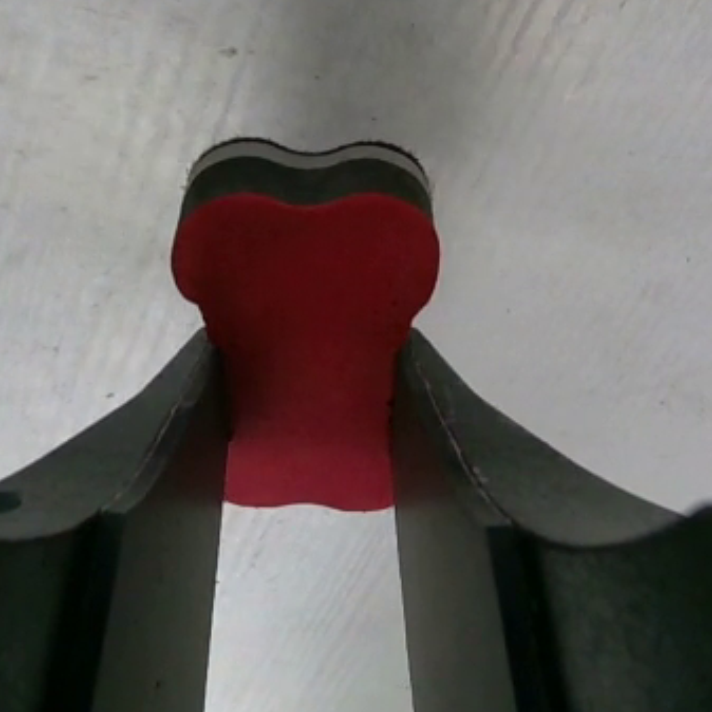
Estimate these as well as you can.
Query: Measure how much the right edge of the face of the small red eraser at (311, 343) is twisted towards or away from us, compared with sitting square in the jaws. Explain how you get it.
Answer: Normal (right, down, forward): x=0.01, y=0.70, z=-0.71
Line between the fingertips: x=1.00, y=-0.01, z=0.04
Result: 1° towards
